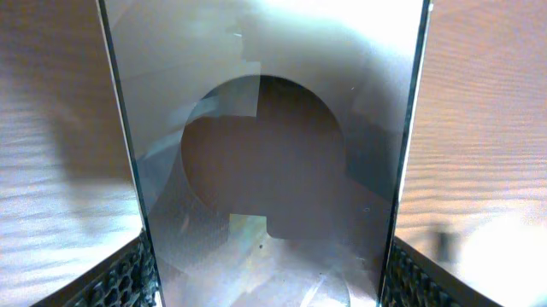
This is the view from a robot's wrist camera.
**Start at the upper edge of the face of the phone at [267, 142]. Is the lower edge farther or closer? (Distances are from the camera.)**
Farther.

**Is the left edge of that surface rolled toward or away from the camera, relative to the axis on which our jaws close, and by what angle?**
1° away.

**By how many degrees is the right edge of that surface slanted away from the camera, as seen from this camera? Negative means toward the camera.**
-3

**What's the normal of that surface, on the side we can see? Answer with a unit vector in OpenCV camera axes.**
(-0.03, 0.34, -0.94)

